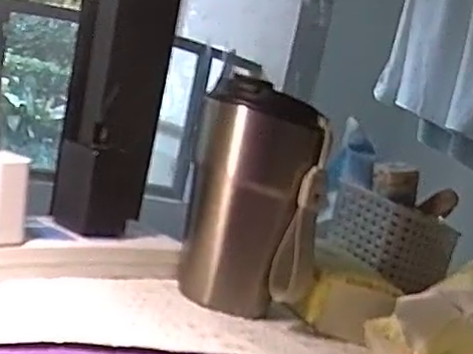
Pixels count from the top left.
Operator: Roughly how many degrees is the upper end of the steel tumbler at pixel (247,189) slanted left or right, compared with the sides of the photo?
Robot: Right by 16 deg
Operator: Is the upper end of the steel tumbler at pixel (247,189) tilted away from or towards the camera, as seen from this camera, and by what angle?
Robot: Towards by 7 deg
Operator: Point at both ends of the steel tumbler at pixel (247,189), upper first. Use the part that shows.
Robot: (278,70) and (209,309)
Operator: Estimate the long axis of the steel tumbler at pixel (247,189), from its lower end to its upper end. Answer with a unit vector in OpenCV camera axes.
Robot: [0.30, -0.95, -0.10]
